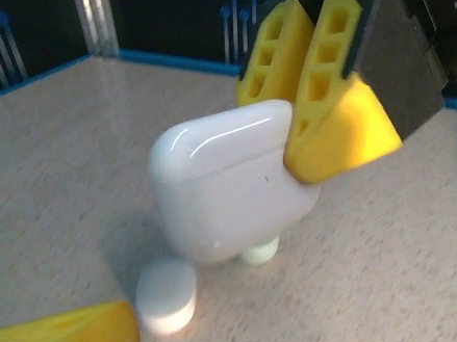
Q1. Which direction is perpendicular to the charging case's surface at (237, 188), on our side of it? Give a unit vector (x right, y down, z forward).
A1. (0.52, 0.07, -0.85)

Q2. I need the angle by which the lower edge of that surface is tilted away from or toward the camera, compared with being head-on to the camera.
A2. 7 deg away.

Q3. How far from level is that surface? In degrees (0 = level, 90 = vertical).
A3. 68 deg.

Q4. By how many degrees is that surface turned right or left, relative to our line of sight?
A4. 33 deg right.

